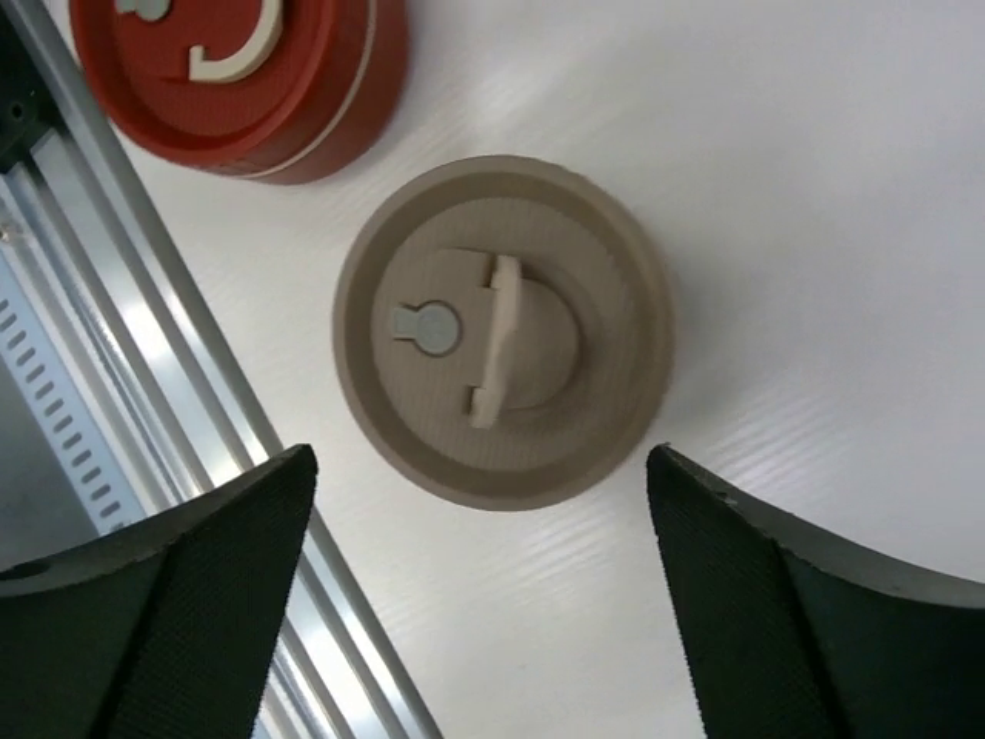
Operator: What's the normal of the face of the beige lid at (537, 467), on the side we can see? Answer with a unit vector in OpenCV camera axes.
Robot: x=-0.26, y=0.08, z=-0.96
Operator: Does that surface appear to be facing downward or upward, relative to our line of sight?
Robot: Downward.
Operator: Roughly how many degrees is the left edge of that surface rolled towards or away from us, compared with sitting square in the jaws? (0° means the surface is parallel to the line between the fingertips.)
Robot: Away from us by 16 degrees.
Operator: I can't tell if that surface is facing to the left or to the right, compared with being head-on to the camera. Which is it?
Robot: To the left.
